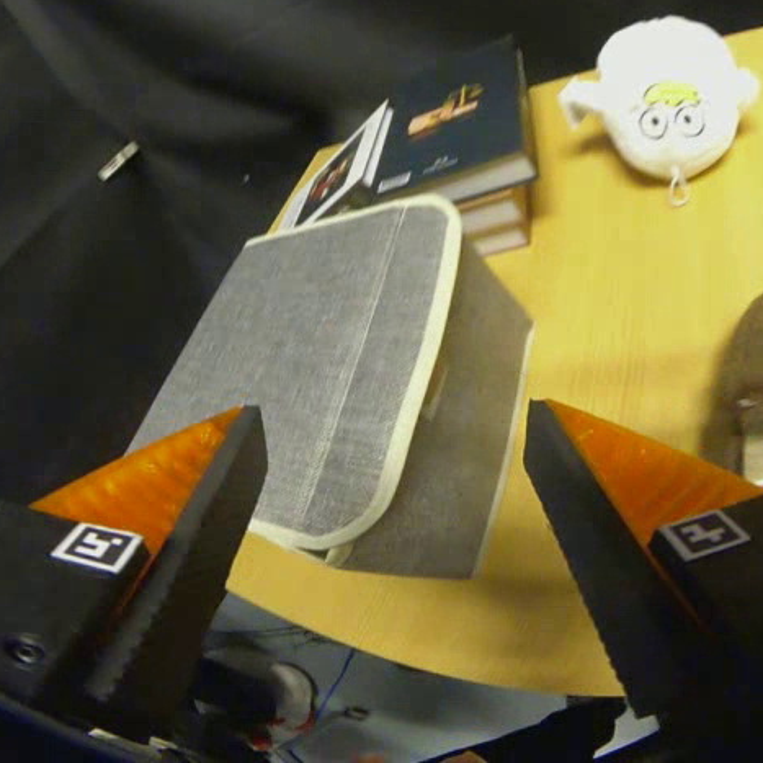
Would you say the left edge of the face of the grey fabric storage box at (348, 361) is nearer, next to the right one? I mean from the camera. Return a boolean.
False
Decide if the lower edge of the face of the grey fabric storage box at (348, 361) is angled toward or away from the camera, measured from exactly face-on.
Toward.
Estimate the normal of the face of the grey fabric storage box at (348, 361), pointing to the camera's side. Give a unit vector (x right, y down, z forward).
x=-0.54, y=-0.38, z=-0.76
